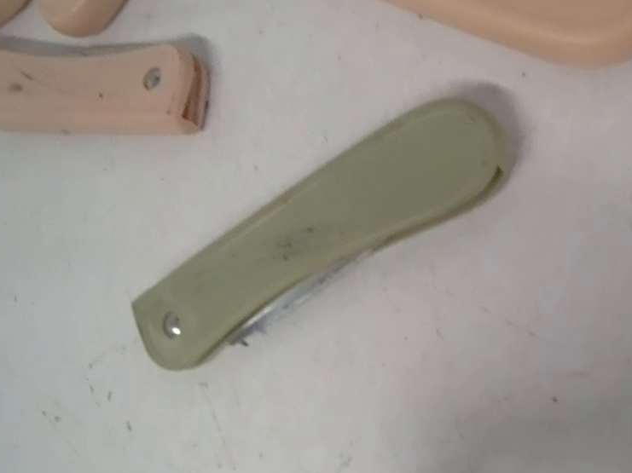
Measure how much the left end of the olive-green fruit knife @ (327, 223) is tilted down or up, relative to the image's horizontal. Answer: down by 32 degrees
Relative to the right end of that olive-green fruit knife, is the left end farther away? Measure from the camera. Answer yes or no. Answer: yes
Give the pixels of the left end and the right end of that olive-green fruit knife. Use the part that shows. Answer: (139, 342) and (497, 117)
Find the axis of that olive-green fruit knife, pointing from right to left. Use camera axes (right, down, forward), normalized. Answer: (-0.76, 0.46, 0.45)
